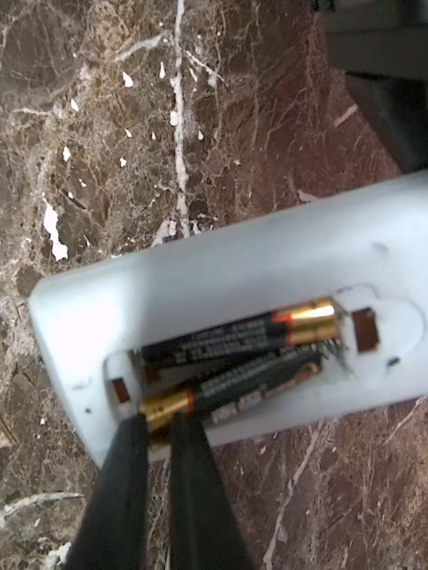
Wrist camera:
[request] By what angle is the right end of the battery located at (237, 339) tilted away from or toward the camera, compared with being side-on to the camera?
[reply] toward by 1 degree
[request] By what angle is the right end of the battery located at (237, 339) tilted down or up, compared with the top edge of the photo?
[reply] up by 12 degrees
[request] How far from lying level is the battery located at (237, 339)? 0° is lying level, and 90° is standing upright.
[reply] 26 degrees
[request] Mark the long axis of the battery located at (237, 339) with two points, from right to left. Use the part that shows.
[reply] (338, 317) and (141, 360)
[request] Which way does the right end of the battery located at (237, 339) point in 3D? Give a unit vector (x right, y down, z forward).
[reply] (0.97, -0.22, -0.03)
